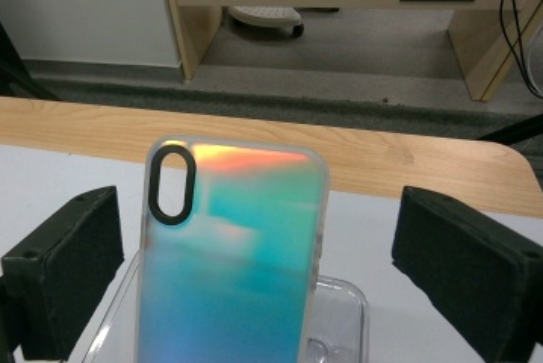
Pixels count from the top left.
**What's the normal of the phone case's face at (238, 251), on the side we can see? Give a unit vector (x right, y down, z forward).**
x=-0.05, y=0.06, z=-1.00

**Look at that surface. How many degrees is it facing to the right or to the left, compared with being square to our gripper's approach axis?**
Left by 11°

